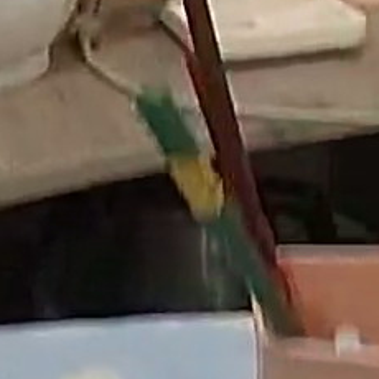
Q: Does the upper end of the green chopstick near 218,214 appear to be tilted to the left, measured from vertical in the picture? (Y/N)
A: Y
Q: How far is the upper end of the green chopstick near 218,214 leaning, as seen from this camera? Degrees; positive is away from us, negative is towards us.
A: -47
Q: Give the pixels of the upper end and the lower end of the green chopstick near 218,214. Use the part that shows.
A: 143,90 and 295,338
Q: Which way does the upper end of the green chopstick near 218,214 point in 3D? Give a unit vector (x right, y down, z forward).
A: x=-0.39, y=-0.61, z=-0.69
